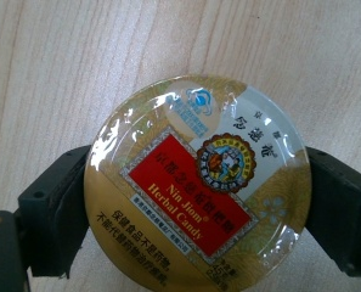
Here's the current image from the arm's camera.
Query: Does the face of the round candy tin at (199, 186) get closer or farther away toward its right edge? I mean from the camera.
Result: farther away
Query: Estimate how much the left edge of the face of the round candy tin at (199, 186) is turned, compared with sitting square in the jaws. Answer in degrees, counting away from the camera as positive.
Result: -1
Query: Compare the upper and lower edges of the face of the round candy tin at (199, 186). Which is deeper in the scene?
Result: lower
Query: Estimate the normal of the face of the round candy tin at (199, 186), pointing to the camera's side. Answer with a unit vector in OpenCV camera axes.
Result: (0.08, 0.07, -0.99)
